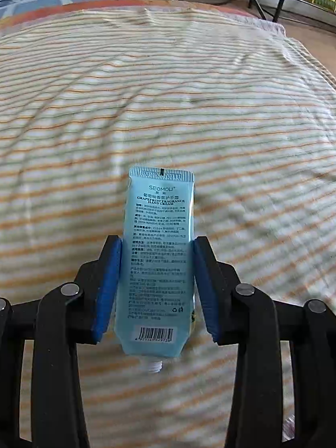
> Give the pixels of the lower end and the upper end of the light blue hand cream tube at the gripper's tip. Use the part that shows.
(154, 359) and (160, 165)
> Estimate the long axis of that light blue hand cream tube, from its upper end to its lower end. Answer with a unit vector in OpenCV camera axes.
(-0.01, 0.94, -0.35)
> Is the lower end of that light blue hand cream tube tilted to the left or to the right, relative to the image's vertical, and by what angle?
to the left by 2°
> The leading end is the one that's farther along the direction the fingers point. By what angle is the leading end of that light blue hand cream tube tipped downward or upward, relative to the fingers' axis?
upward by 44°
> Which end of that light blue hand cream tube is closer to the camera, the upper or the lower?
the lower end
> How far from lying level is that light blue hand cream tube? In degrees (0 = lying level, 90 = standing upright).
1°
